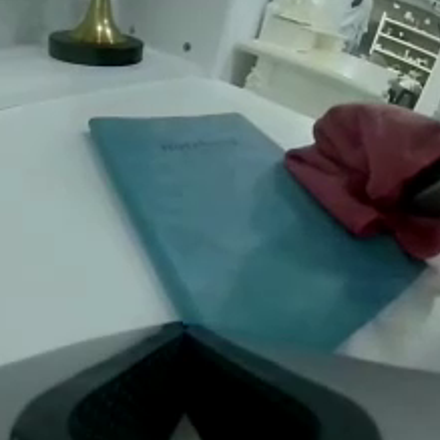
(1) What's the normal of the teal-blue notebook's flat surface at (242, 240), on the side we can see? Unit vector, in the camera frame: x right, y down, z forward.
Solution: [0.25, -0.72, -0.64]
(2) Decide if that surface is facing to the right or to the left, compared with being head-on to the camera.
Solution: To the right
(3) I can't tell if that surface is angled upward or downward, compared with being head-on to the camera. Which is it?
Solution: Upward
